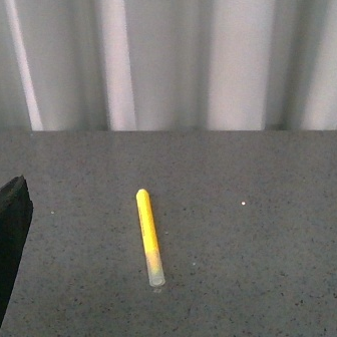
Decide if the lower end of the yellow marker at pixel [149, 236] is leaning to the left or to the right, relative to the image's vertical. Right
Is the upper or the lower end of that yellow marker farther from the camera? Upper
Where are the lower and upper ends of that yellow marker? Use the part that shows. [157, 286] and [141, 189]
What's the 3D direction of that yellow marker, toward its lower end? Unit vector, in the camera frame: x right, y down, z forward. [0.17, 0.66, -0.73]
